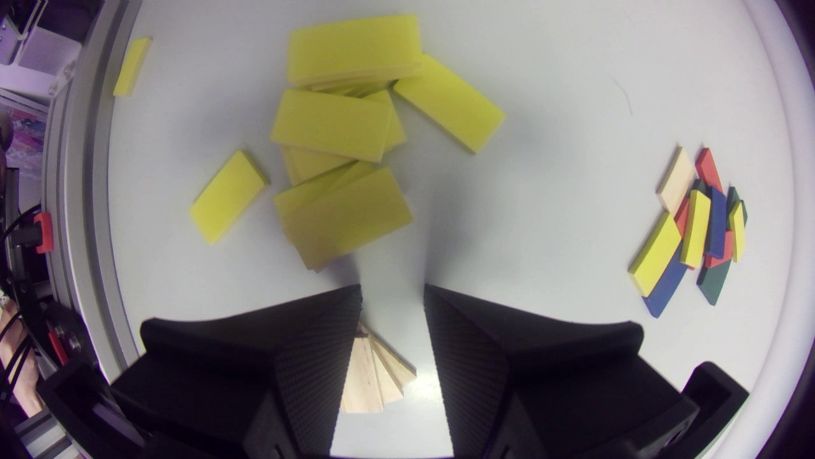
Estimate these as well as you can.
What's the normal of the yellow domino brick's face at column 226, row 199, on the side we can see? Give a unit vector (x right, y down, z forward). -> [0.01, 0.10, -0.99]
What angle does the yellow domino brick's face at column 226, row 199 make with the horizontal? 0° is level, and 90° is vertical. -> 1°
